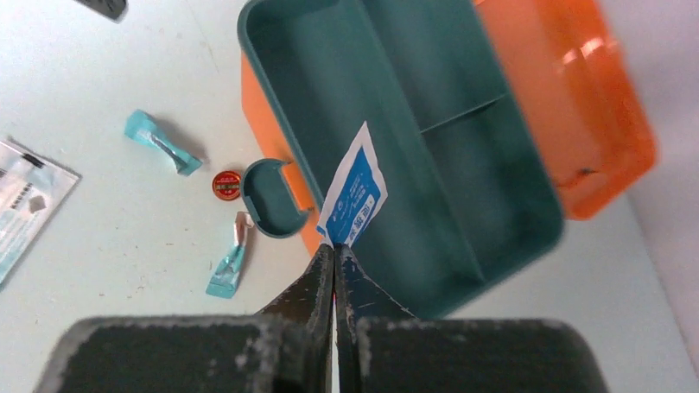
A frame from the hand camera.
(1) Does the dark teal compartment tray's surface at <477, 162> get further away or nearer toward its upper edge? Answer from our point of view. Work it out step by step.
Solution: Normal (right, down, forward): (0.30, -0.14, -0.94)
Result: Further away
